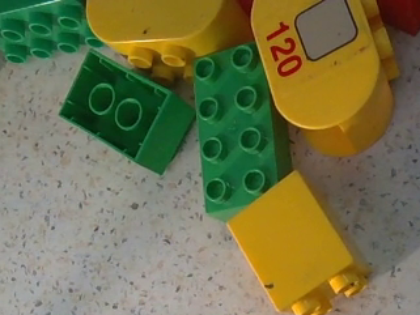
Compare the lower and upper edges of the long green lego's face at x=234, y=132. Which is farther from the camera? the upper edge
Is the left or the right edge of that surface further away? the left edge
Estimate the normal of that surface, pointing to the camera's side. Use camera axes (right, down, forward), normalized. x=-0.48, y=-0.28, z=-0.83
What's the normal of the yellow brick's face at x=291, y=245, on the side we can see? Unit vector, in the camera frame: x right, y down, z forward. x=-0.47, y=-0.30, z=-0.83
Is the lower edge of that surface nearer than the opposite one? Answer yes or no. yes
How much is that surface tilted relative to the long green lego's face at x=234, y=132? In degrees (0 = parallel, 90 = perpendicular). 1°
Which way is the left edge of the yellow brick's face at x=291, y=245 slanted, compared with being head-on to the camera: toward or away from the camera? away from the camera
